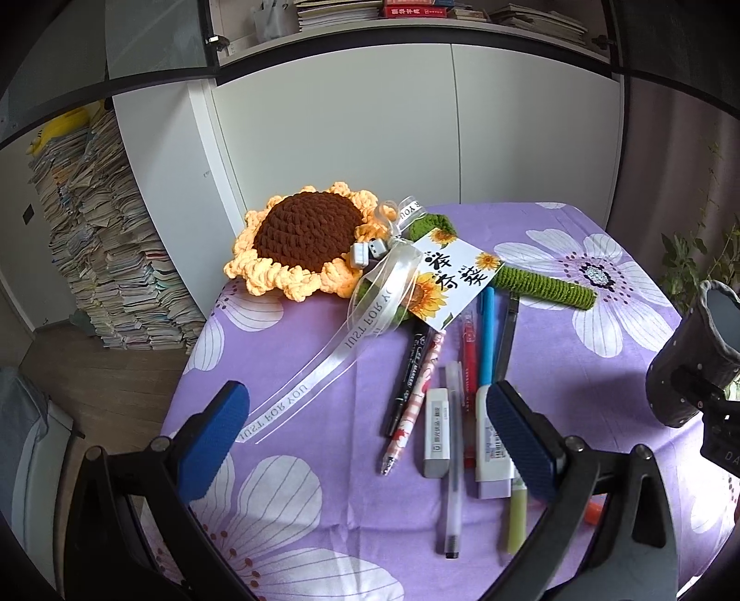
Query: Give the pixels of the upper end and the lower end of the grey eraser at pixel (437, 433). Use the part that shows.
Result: (436, 388) and (436, 478)
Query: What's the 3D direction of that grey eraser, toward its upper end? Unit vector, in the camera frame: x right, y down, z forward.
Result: (0.12, -0.67, 0.74)
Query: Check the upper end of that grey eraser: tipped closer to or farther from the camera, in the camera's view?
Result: Farther from the camera.
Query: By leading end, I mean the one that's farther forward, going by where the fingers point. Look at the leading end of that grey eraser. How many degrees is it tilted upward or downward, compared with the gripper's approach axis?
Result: Upward by 27°.
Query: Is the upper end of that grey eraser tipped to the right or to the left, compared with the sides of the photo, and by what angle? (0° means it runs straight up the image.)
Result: 0°.
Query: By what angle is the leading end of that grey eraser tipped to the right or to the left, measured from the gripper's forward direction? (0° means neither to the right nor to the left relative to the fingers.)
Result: To the right by 8°.
